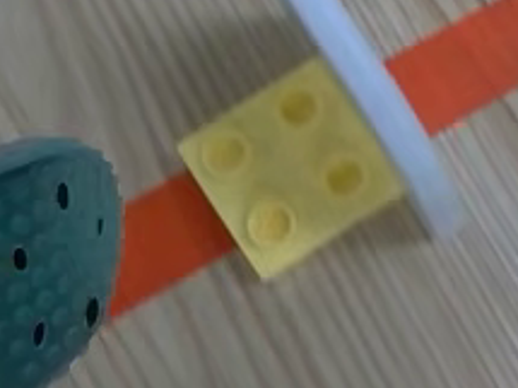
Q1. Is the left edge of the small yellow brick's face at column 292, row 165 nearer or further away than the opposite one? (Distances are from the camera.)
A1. Further away.

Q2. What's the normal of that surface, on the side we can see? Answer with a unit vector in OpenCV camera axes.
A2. [-0.19, -0.03, -0.98]

